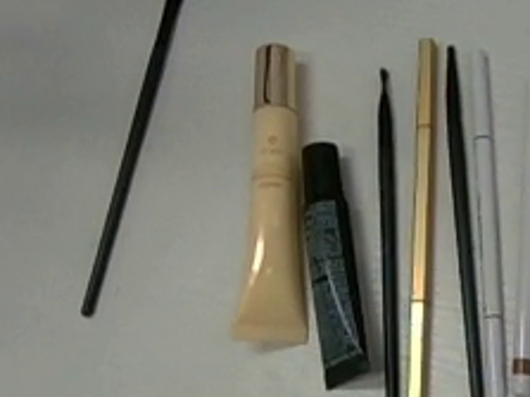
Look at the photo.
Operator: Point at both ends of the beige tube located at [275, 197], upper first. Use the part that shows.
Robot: [278, 47] and [272, 343]
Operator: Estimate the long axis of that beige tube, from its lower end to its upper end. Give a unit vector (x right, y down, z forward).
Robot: [0.03, -0.95, 0.31]
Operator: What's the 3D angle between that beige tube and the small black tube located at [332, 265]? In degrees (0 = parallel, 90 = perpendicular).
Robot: 9°
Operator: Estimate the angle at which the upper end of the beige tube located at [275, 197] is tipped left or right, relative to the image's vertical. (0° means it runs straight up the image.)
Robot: 1° right
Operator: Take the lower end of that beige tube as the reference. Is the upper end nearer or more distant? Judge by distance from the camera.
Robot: More distant
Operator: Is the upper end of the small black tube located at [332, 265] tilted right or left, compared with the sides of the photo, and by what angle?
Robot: 8° left
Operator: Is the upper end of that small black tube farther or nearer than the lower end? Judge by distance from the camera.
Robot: Farther
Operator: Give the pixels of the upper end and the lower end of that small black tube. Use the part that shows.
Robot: [315, 143] and [348, 386]
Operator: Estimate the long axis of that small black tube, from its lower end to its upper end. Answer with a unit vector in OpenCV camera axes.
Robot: [-0.10, -0.91, 0.40]
